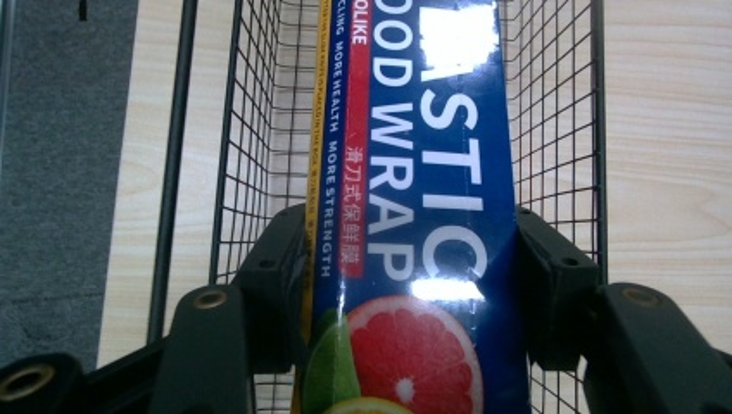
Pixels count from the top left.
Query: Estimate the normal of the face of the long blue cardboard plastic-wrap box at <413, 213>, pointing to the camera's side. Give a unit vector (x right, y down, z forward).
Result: (0.08, -0.26, -0.96)
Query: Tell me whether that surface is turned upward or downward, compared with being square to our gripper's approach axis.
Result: Up.
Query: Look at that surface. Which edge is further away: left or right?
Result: Right.
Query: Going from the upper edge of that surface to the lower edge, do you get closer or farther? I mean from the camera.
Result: Closer.
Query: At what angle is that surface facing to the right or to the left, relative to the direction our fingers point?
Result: 6° right.
